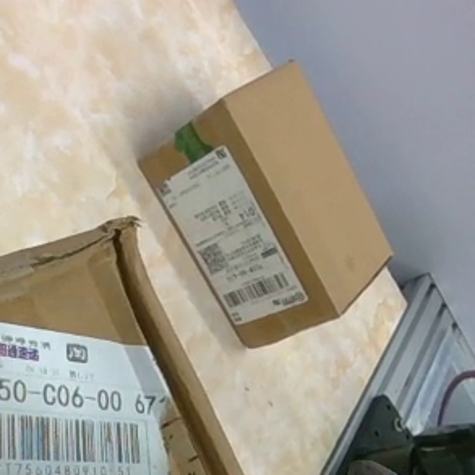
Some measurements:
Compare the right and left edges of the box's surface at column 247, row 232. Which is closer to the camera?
the right edge

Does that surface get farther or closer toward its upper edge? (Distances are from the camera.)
closer

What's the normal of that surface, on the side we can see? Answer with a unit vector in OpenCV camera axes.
[-0.48, 0.38, -0.79]

